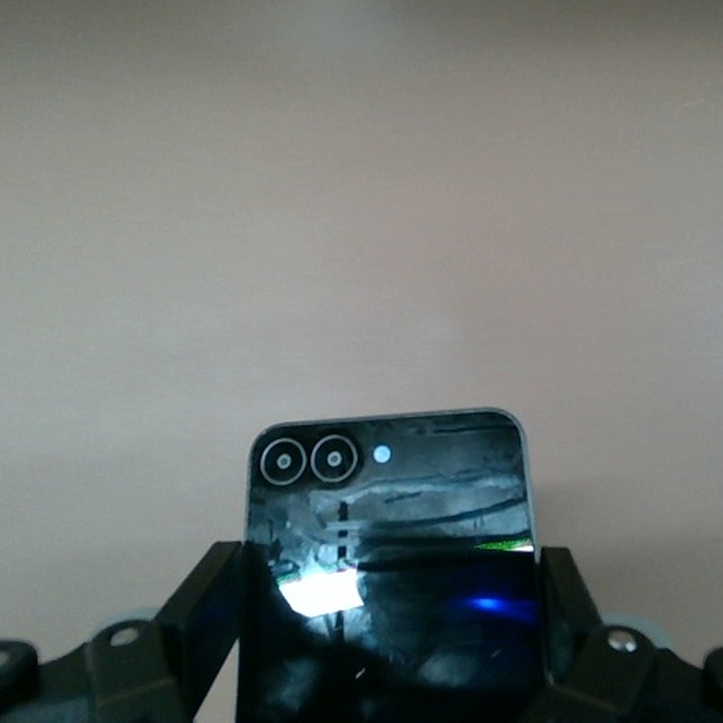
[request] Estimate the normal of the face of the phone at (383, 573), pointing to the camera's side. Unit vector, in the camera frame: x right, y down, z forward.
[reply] (-0.16, -0.29, -0.94)
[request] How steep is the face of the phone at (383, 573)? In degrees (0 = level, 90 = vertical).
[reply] 9°.
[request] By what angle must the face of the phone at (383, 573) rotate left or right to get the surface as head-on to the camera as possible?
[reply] Turn it 7° right.
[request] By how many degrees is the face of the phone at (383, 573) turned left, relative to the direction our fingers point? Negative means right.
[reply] 3
